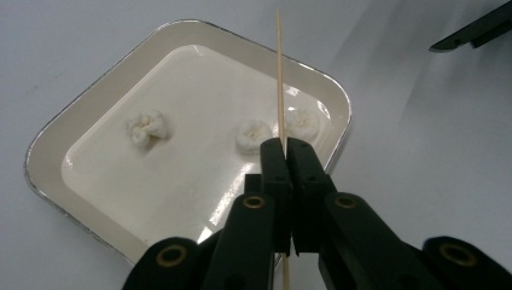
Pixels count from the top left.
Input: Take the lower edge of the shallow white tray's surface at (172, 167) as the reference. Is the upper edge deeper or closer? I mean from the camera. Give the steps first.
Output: Normal (right, down, forward): x=0.02, y=-0.45, z=-0.89
Result: deeper
